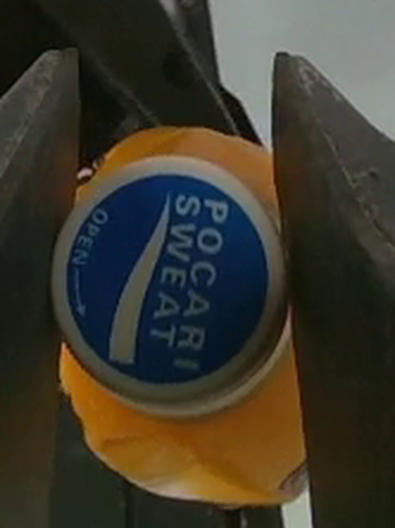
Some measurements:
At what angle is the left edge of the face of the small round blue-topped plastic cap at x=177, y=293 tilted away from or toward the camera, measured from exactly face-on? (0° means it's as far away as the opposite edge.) 0 degrees.
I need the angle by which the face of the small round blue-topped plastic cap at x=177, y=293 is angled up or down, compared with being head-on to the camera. 7 degrees down.
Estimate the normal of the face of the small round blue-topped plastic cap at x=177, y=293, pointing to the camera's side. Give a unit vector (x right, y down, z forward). [0.02, 0.09, -1.00]
